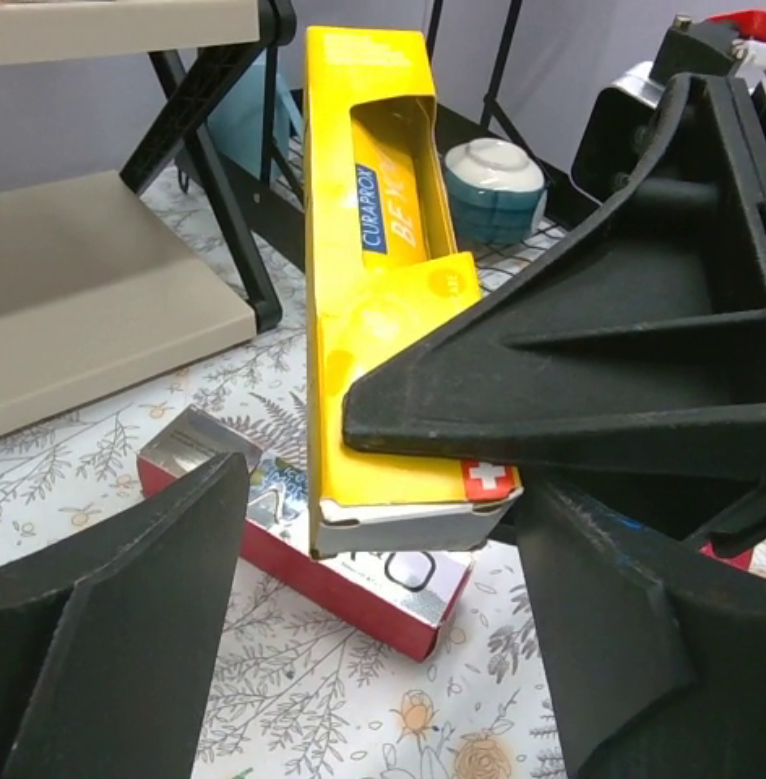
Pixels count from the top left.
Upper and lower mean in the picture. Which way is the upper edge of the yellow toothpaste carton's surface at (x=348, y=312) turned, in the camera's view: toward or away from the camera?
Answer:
away
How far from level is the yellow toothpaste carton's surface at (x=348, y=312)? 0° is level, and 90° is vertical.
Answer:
14°
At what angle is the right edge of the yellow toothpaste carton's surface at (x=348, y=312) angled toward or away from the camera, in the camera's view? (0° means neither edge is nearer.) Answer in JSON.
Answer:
{"direction": "away", "degrees": 1}
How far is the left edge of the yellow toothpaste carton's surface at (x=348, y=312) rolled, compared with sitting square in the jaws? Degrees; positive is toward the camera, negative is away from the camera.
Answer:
4
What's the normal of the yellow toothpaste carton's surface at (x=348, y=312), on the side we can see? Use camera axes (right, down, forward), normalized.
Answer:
[0.06, -0.53, -0.85]
